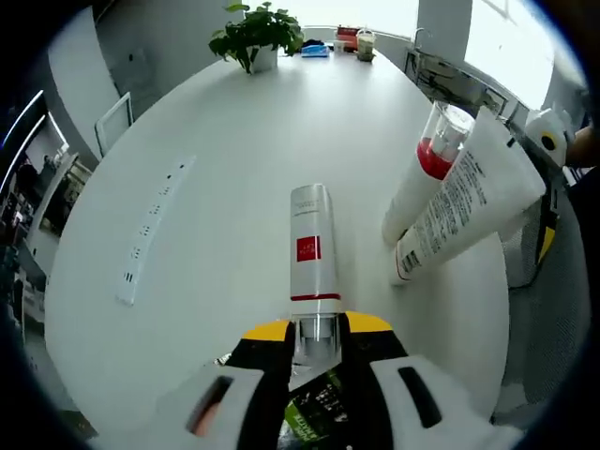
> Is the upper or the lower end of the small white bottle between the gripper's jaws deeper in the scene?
upper
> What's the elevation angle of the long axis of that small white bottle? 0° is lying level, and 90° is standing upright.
3 degrees
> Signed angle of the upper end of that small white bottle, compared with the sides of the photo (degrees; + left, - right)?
2
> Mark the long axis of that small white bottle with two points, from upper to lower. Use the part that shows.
x=310, y=184 and x=317, y=364
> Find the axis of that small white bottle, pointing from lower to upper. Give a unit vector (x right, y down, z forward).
x=-0.01, y=-0.90, z=0.45
